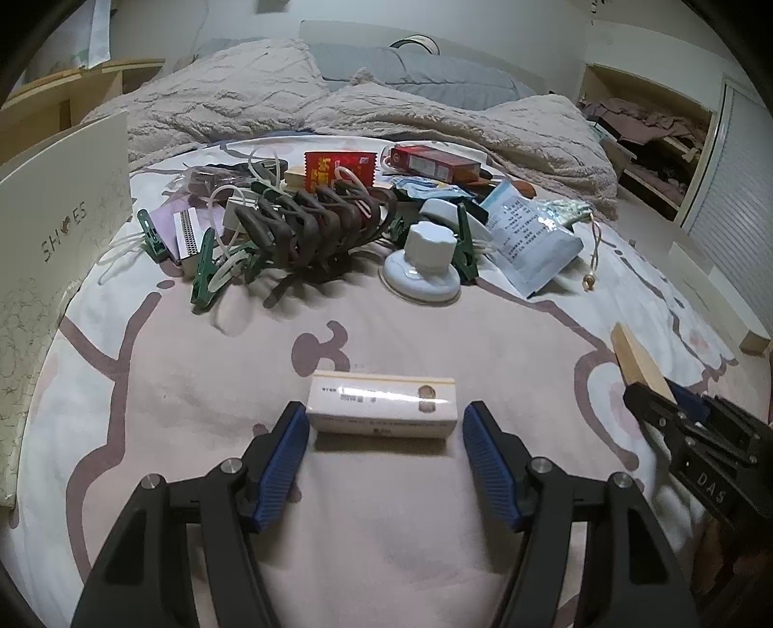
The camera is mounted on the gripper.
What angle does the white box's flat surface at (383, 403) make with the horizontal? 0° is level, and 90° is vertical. 8 degrees
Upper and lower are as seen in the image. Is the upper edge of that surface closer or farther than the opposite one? Farther
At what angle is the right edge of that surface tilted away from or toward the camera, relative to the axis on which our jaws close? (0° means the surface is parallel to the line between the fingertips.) 0 degrees
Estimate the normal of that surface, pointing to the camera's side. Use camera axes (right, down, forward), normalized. x=0.01, y=-0.67, z=-0.75
